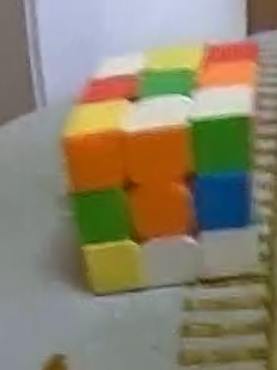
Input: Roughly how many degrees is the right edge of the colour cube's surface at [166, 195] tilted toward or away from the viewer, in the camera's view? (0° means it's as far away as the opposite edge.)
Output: 5° toward
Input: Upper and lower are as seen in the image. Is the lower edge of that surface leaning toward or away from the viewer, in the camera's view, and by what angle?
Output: 33° away
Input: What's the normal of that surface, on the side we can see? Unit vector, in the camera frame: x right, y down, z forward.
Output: (-0.10, 0.53, -0.84)
